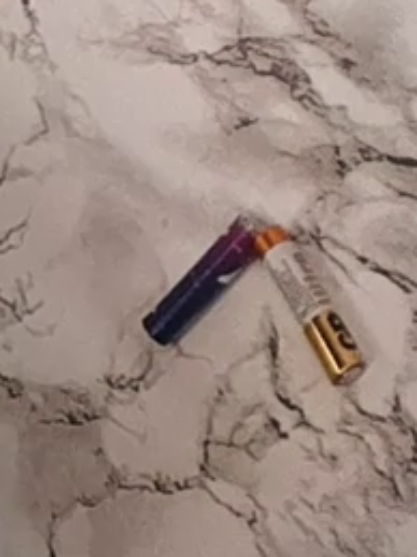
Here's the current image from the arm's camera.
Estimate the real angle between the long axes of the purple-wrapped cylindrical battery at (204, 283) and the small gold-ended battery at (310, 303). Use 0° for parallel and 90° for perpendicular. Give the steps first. Ends: upper (254, 228); lower (152, 337)
Axis, lower to upper (right, down, forward): [0.68, -0.68, -0.27]
Other ends: upper (264, 229); lower (352, 379)
Other axis, lower to upper: [-0.46, -0.77, 0.44]
Result: 85°.
